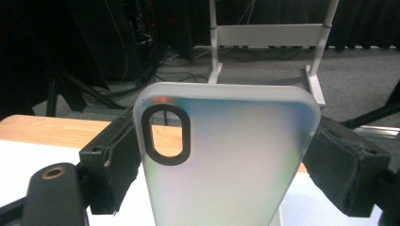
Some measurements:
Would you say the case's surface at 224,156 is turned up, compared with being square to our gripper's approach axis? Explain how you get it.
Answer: Normal (right, down, forward): (-0.01, 0.52, -0.85)
Fingers: (-0.01, -0.31, 0.95)
Result: No.
